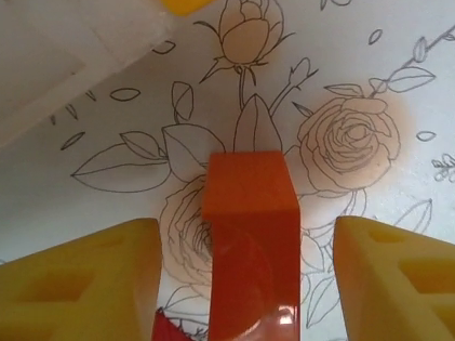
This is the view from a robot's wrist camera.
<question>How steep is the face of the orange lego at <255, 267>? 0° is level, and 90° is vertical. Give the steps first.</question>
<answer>Normal (right, down, forward): (-0.04, 0.26, -0.97)
Up: (-0.02, 0.38, -0.92)
Result: 8°.</answer>
